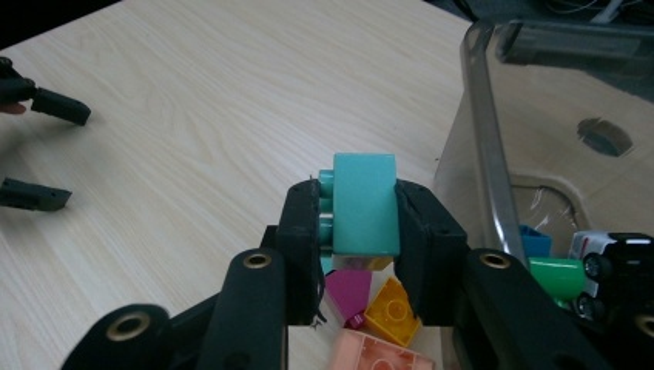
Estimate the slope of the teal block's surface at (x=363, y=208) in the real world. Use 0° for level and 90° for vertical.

4 degrees

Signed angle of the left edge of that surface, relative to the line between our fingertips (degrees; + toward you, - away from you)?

0

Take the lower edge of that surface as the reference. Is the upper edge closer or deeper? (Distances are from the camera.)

deeper

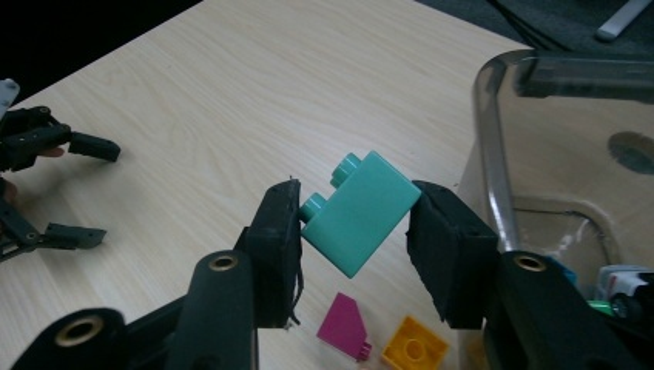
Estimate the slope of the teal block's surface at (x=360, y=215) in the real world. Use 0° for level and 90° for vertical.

24 degrees

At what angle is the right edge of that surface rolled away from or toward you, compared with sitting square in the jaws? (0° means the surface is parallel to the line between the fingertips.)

toward me by 4 degrees

